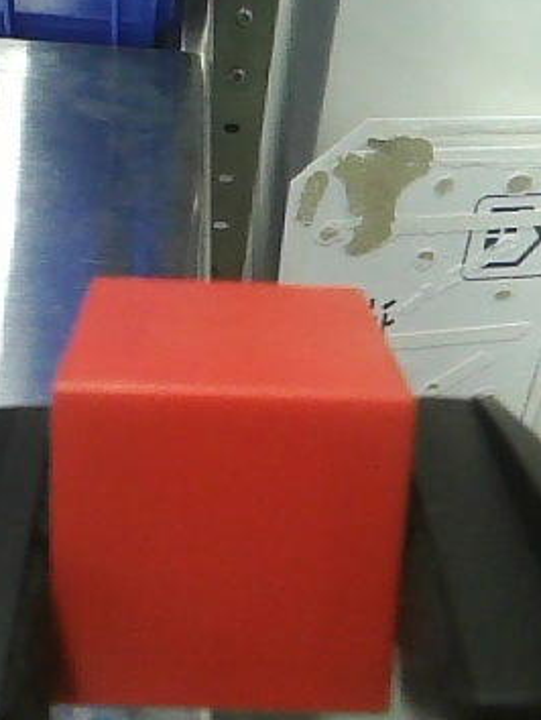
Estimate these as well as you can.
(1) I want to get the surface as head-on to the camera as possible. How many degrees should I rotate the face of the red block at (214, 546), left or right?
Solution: turn it left by 3°
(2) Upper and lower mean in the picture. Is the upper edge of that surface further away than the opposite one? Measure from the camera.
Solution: no
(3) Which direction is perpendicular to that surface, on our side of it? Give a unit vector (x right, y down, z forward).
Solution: (0.10, 0.40, -0.91)
